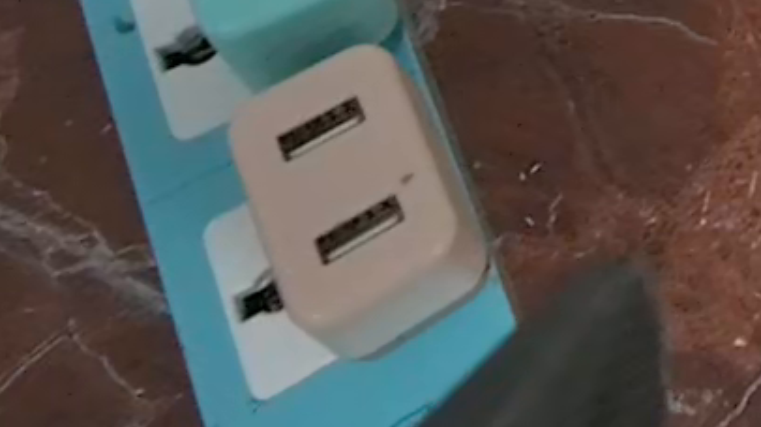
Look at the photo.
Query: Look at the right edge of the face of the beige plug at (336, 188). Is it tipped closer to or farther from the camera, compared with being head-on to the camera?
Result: closer
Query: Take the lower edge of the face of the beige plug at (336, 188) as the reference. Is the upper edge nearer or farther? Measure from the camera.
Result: farther
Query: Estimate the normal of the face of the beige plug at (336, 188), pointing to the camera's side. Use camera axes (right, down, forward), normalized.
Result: (-0.21, -0.16, -0.96)
